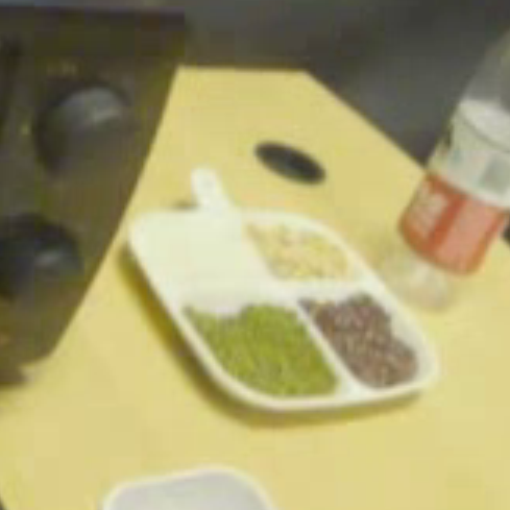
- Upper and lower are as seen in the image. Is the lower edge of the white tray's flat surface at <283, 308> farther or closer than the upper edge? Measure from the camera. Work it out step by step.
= Normal (right, down, forward): (0.40, -0.71, -0.58)
Result: closer
